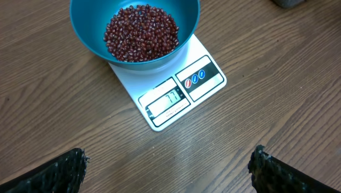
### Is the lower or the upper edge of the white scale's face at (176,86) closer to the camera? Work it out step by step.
Normal (right, down, forward): (0.10, -0.16, -0.98)
Result: the lower edge

